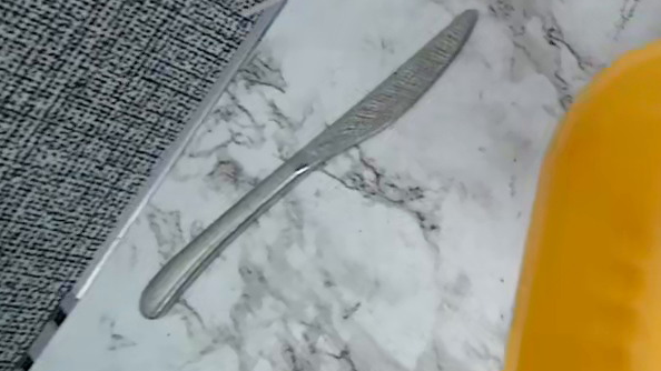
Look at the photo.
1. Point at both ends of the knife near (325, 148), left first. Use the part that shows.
(130, 305) and (484, 20)
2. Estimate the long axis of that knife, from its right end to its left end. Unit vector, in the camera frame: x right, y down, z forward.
x=-0.65, y=0.58, z=0.49
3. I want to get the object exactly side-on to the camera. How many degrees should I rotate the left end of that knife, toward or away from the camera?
turn it toward the camera by 30 degrees
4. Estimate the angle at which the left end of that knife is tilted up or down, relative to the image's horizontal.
down by 39 degrees
